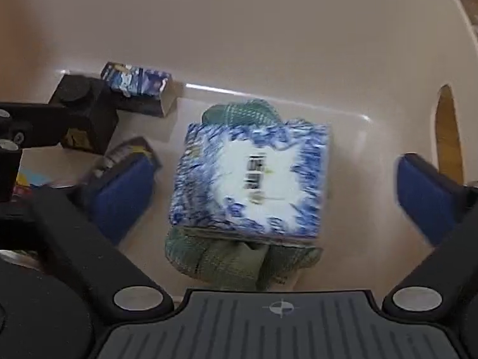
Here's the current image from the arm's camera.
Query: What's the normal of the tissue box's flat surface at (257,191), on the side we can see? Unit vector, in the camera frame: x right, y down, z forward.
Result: x=-0.17, y=-0.38, z=-0.91
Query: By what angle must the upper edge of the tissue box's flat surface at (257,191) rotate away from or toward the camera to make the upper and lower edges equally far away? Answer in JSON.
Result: {"turn": "toward", "degrees": 21}
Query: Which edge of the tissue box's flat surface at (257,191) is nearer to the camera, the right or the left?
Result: Right.
